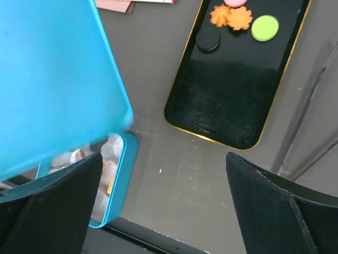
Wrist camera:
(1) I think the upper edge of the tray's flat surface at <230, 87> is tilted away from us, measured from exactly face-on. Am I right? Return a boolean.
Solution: true
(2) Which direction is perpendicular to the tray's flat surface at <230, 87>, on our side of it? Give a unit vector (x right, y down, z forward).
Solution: x=-0.28, y=-0.08, z=-0.96
